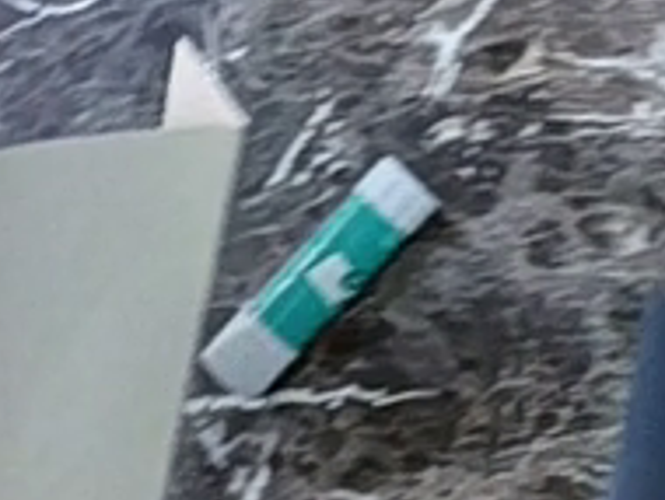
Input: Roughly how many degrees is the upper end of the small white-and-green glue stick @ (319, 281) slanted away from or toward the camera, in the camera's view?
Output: toward by 5°
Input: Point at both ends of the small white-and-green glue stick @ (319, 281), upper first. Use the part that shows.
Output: (418, 178) and (220, 383)
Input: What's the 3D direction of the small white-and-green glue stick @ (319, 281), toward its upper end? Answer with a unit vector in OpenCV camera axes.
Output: (0.69, -0.72, -0.07)
